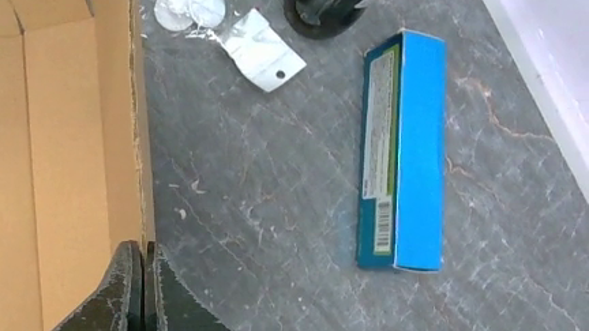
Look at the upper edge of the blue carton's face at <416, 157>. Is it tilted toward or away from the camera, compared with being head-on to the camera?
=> away
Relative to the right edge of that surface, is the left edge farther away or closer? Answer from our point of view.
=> closer
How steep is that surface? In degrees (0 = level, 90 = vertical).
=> 1°
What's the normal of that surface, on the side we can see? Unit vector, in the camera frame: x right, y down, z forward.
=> (0.40, -0.17, -0.90)
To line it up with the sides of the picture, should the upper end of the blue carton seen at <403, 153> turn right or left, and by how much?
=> turn it 2° left
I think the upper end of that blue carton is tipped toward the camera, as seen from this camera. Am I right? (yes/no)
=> no
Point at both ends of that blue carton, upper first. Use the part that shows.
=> <407, 31> and <398, 271>
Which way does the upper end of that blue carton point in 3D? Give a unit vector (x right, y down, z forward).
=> (0.06, -0.98, 0.20)
